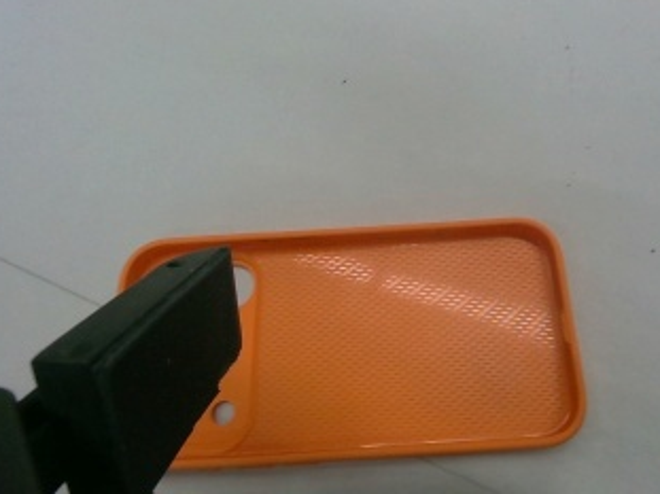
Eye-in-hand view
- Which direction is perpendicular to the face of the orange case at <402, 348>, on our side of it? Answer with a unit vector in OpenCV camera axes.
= (-0.22, -0.32, -0.92)
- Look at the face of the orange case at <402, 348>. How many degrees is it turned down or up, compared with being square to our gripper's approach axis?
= 37 deg up
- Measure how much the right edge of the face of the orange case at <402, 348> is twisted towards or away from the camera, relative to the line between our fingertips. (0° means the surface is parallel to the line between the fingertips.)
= 3 deg towards the camera
